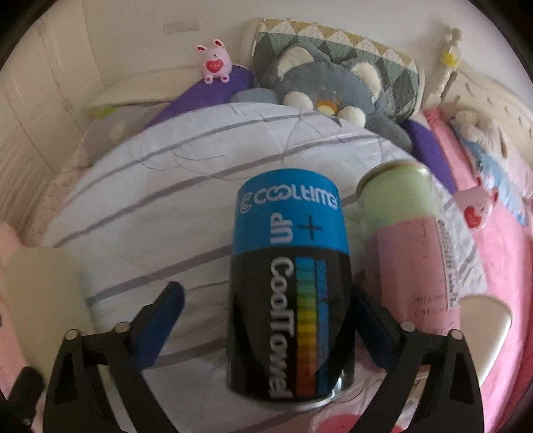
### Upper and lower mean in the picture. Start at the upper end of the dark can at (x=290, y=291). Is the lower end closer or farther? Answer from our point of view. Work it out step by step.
Ends: lower (x=289, y=410); upper (x=283, y=169)
Axis, upper to lower (right, down, forward): x=0.00, y=0.88, z=-0.48
Result: Closer

